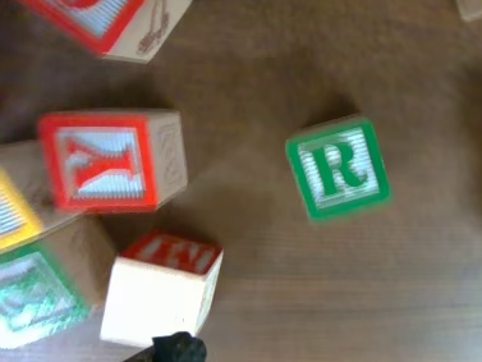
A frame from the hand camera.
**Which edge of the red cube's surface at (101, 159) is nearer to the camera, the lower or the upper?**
upper

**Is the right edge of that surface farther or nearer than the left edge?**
nearer

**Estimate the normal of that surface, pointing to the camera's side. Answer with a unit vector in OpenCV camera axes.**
x=-0.20, y=0.21, z=-0.96

